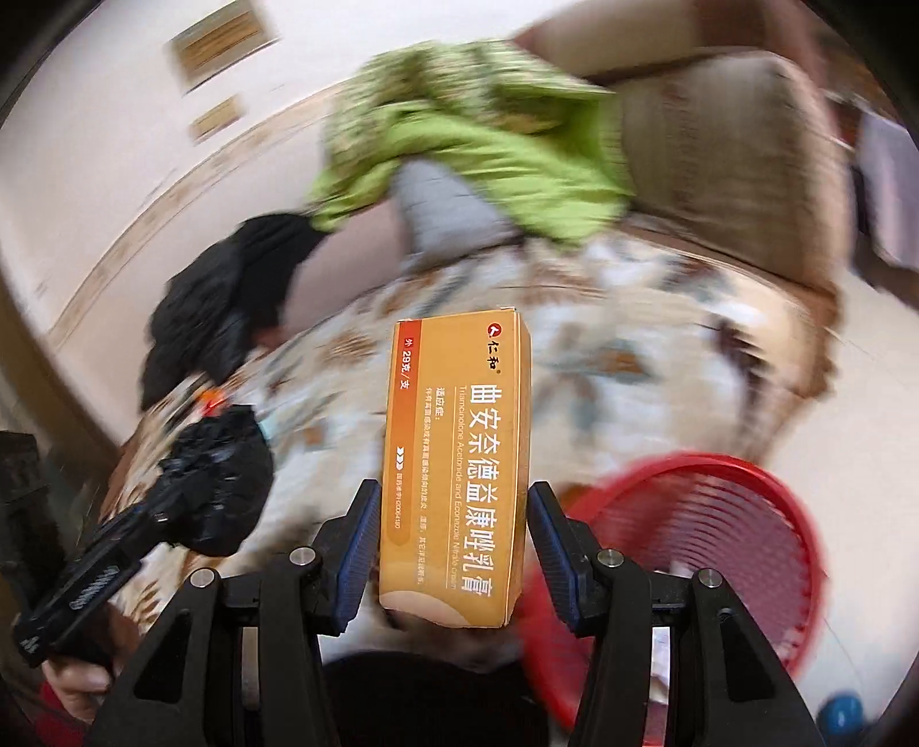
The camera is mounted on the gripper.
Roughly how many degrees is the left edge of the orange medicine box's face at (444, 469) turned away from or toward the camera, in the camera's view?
away by 21 degrees
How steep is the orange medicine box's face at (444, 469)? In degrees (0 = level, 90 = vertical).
36 degrees
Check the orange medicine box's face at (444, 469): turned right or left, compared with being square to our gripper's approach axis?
left
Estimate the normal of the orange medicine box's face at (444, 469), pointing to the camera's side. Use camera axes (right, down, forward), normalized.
x=-0.32, y=-0.23, z=-0.92
